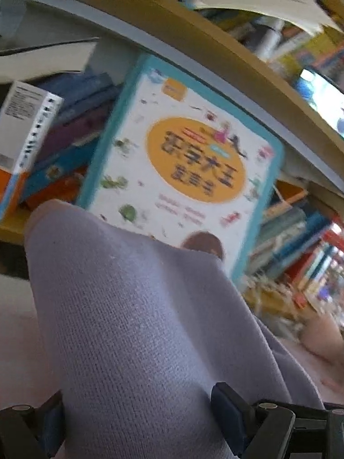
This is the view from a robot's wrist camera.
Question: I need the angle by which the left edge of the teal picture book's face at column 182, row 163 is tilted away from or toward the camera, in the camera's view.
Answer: 31 degrees toward

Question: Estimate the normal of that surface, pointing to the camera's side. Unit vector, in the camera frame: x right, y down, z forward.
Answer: (0.49, 0.14, -0.86)

